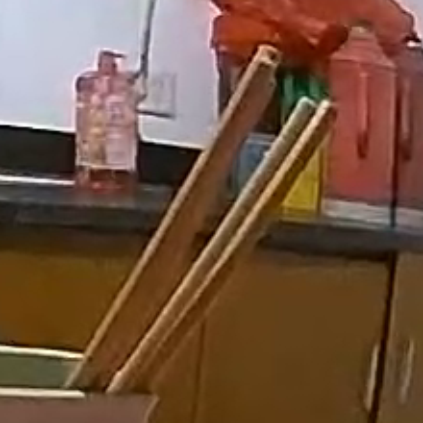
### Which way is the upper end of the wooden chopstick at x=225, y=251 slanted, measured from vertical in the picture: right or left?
Right.

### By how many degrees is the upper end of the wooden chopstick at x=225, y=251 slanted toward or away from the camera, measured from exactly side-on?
3° away.

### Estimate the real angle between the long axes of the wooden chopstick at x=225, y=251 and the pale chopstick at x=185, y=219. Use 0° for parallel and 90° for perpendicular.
7°.

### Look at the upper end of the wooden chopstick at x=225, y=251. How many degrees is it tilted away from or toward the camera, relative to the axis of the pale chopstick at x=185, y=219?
5° away.

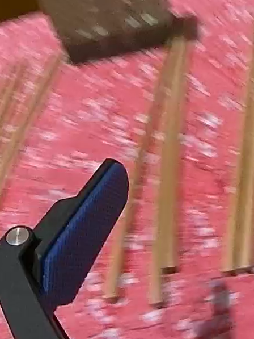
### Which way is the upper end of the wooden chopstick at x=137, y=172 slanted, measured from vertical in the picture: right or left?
Right.

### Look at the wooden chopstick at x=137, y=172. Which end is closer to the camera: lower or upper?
Lower.

